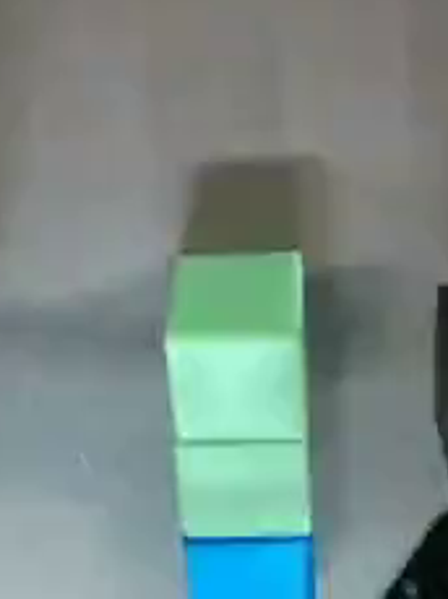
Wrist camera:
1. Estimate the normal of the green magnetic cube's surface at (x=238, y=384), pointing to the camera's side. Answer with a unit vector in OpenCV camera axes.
x=-0.07, y=0.59, z=-0.80
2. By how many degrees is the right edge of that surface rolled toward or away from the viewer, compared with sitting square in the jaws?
Toward by 2 degrees.
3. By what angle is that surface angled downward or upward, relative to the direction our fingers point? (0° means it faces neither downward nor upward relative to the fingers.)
Down by 12 degrees.
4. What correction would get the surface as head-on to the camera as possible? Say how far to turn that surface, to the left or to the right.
Turn it right by 4 degrees.
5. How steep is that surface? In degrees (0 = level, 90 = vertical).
3 degrees.
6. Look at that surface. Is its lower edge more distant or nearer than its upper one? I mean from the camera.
More distant.
